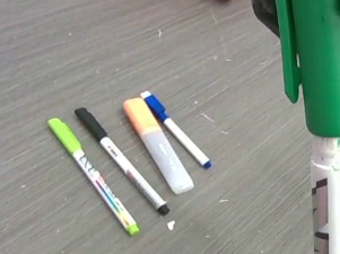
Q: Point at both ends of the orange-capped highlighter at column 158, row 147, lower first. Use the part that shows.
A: column 185, row 192 and column 130, row 98
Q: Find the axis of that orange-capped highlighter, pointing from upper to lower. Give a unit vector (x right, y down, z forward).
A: x=0.43, y=0.78, z=-0.45
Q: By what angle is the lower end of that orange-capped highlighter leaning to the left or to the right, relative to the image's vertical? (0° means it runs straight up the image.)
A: 31° to the right
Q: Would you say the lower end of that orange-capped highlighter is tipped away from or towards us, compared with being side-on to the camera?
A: Towards us
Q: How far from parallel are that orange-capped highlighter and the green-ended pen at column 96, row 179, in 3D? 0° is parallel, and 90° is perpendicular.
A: 6°
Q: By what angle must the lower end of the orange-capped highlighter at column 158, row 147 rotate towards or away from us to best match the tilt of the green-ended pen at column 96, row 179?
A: Turn it 1° towards us
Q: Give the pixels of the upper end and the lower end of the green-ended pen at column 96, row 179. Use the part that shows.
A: column 52, row 118 and column 135, row 234
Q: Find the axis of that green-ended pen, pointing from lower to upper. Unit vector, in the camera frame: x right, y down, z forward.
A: x=-0.51, y=-0.72, z=0.47
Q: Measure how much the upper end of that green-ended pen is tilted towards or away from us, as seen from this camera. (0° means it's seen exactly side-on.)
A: 28° away from us
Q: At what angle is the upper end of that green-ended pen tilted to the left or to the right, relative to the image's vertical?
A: 36° to the left
